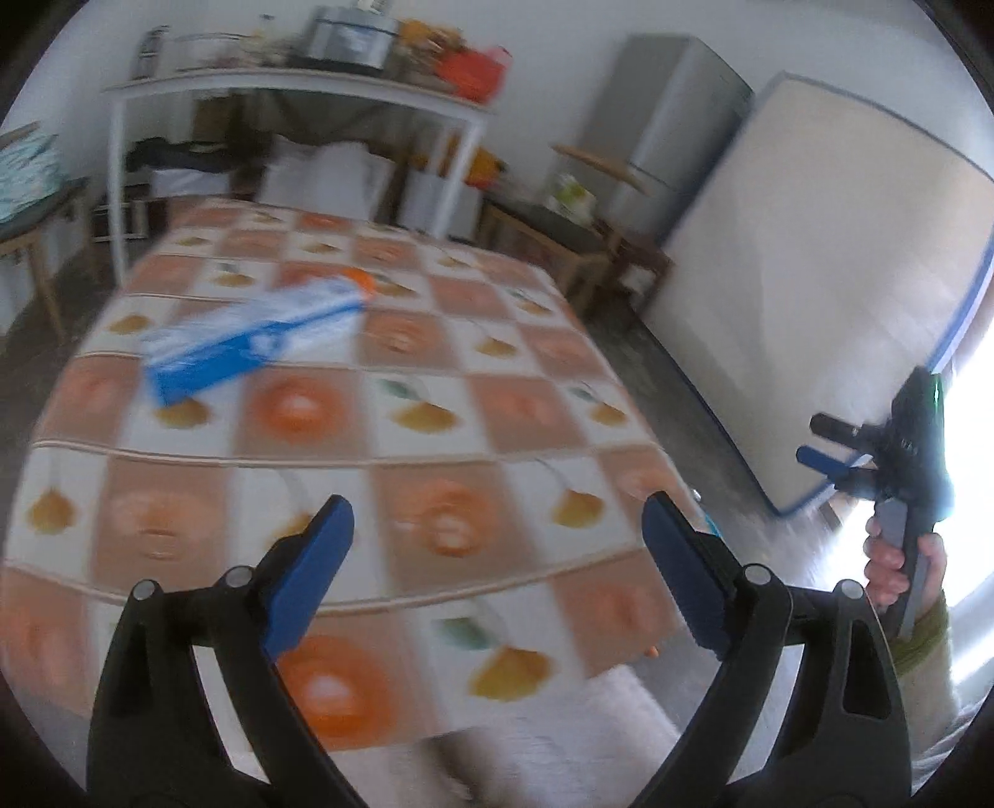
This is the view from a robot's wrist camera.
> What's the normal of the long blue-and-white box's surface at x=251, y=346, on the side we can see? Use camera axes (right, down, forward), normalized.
x=0.73, y=0.66, z=-0.21
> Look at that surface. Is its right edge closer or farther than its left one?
Farther
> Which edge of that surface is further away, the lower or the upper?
Lower
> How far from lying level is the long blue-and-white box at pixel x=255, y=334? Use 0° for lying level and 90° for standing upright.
3 degrees
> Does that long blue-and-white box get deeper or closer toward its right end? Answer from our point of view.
Deeper
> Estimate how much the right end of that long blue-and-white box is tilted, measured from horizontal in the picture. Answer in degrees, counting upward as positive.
23
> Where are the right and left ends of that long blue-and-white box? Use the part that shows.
x=370, y=292 and x=147, y=386
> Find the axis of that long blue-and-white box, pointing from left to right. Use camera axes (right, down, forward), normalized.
x=0.56, y=-0.43, z=0.71
